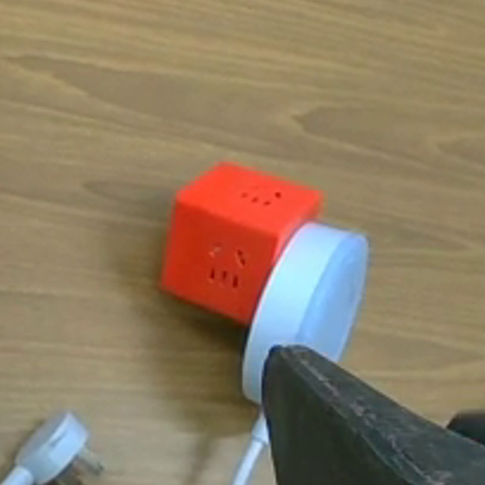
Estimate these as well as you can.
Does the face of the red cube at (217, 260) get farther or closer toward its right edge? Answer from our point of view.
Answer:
Closer
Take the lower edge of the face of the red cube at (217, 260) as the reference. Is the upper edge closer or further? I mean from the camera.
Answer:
Closer
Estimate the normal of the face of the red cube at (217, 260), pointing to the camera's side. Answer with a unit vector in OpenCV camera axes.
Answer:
(-0.44, 0.38, -0.81)
